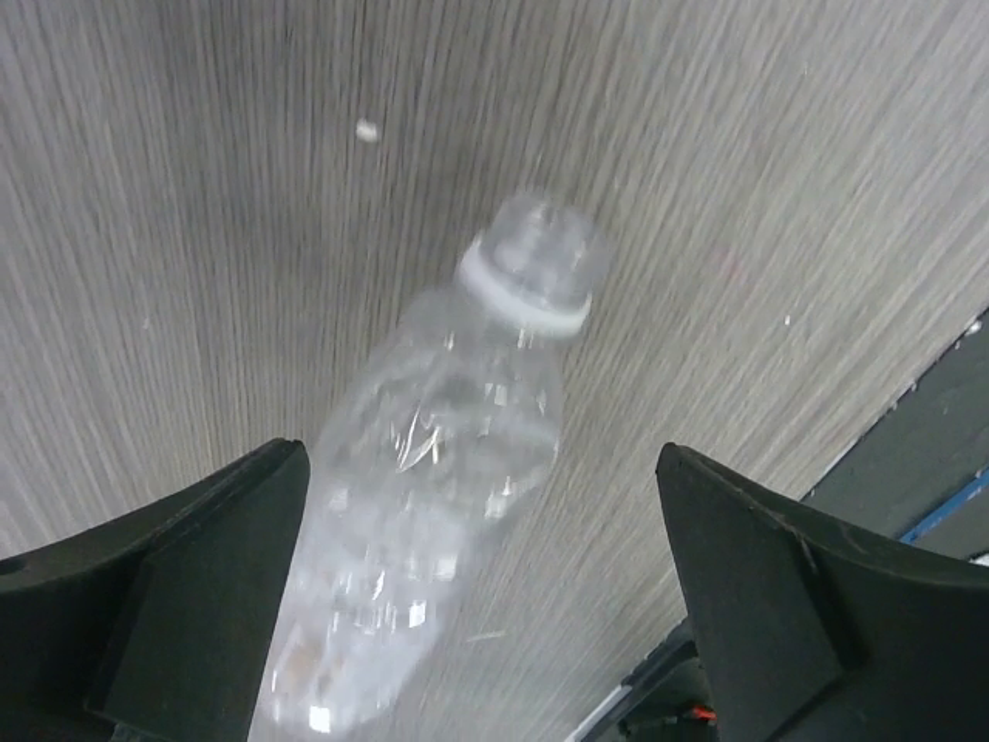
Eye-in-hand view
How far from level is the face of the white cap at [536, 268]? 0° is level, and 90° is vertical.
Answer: 7°
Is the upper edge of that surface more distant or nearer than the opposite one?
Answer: Nearer
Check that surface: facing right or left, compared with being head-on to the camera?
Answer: Right
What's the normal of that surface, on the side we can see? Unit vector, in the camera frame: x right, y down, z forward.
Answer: (0.08, 0.61, -0.79)
